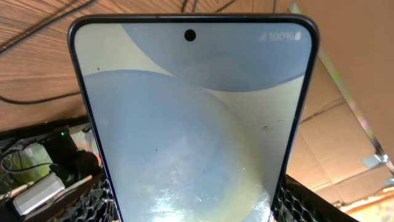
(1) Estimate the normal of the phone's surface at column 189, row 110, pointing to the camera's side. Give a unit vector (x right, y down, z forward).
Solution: (-0.05, 0.47, -0.88)
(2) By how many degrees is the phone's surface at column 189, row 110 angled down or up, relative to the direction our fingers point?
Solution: Down by 2 degrees.
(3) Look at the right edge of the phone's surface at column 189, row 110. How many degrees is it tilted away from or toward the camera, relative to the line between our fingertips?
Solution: Toward by 2 degrees.
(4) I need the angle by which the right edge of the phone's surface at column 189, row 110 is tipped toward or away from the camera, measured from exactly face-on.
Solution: Toward by 5 degrees.
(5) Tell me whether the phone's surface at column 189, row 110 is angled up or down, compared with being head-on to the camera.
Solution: Down.
